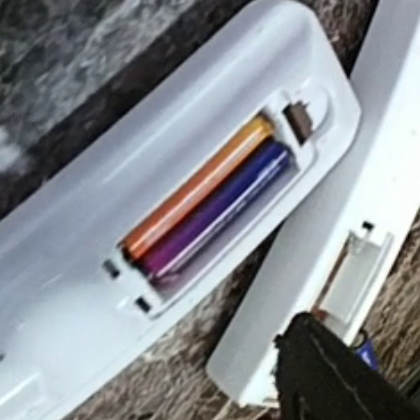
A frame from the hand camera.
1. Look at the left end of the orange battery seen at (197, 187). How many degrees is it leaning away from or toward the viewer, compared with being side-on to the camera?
Toward by 10 degrees.
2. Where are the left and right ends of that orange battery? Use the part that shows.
(126, 253) and (266, 119)
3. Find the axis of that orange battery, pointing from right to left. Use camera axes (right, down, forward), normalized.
x=-0.71, y=0.68, z=-0.17
